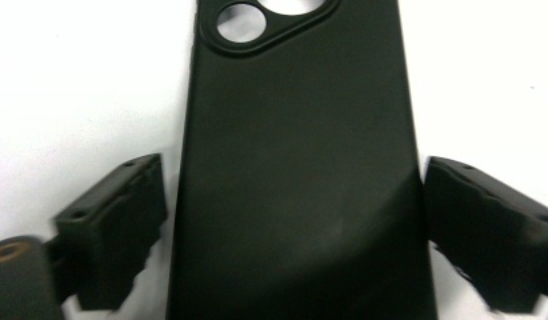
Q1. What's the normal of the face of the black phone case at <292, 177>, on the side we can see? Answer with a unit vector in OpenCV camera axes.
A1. [0.01, -0.20, -0.98]

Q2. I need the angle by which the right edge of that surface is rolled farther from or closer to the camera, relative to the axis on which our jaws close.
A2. 1° closer to the camera

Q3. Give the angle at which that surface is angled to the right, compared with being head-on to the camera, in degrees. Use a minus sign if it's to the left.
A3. 4

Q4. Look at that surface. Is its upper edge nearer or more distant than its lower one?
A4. more distant

